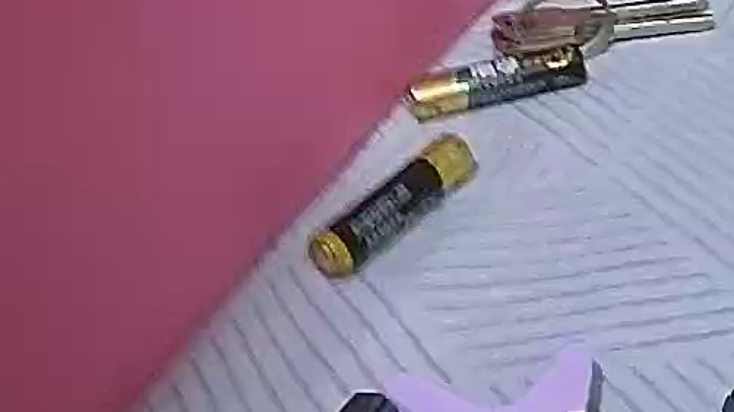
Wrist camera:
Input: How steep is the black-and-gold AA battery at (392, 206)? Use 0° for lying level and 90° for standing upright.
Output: 1 deg
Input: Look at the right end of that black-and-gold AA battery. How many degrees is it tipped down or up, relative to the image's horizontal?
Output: up by 39 deg
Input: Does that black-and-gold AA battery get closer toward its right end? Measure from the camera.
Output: no
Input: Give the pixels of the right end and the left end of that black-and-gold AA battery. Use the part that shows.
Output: (467, 146) and (317, 267)
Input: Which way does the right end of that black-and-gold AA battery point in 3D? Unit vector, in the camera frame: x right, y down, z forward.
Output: (0.63, -0.50, 0.59)
